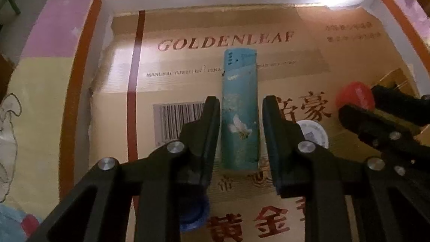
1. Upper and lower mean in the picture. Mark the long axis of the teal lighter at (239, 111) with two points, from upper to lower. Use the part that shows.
(238, 47) and (239, 174)
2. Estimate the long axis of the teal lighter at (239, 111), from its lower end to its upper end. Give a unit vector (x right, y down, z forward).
x=0.04, y=-0.96, z=0.28
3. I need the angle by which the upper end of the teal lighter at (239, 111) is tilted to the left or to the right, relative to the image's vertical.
1° left
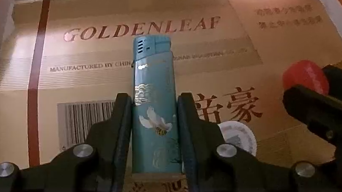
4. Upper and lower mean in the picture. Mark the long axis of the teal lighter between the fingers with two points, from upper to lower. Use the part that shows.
(154, 34) and (156, 176)
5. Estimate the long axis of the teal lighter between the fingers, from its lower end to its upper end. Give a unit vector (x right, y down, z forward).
x=-0.05, y=-0.87, z=0.49
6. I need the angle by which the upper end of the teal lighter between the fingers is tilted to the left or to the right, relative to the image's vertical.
1° left
